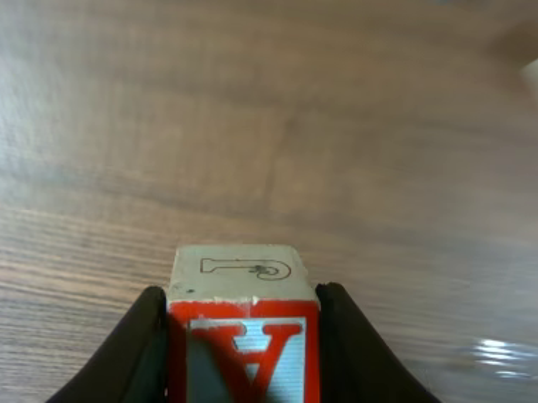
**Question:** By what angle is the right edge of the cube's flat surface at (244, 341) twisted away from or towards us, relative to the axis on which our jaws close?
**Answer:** 3° away from us

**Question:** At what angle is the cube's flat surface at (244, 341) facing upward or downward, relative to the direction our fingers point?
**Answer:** 26° upward

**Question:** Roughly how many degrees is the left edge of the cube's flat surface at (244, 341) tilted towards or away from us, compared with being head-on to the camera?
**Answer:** 3° towards us

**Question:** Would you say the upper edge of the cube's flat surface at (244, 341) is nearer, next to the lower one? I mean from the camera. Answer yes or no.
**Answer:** Yes

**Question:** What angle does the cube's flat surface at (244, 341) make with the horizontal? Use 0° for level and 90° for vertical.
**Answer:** 6°

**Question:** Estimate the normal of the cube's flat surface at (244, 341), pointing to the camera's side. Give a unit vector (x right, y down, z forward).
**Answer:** [0.10, 0.11, -0.99]

